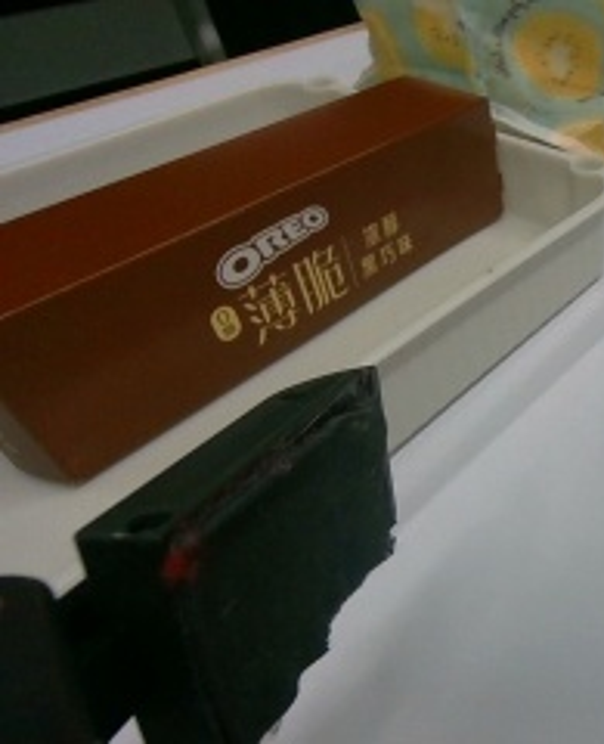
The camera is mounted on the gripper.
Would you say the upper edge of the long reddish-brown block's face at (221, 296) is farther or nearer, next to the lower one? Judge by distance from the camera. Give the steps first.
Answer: Normal (right, down, forward): x=0.57, y=0.37, z=-0.73
Result: Nearer
